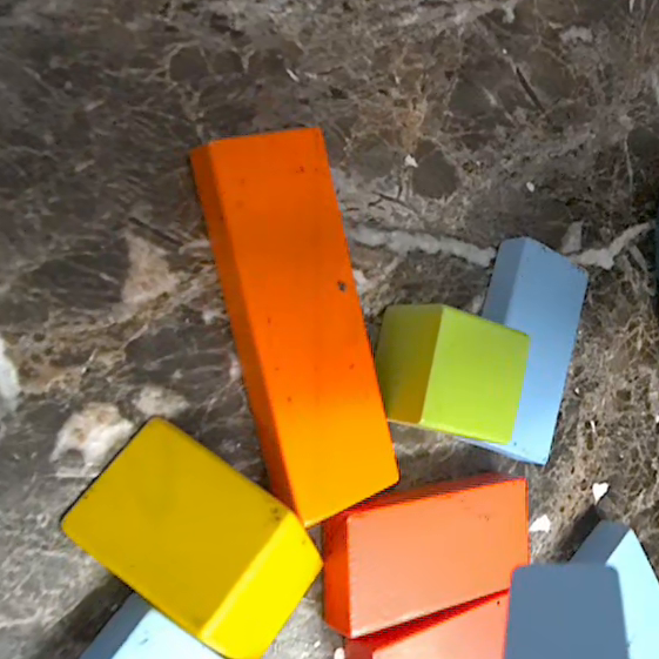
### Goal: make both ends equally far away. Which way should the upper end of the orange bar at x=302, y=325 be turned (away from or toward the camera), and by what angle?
Turn it 5 degrees away from the camera.

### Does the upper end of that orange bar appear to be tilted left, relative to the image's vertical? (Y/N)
Y

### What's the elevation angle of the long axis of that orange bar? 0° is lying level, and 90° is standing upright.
1 degree.

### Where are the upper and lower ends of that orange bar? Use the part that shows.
x=255, y=134 and x=347, y=512

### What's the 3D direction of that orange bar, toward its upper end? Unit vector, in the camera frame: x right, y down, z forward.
(-0.24, -0.96, -0.10)

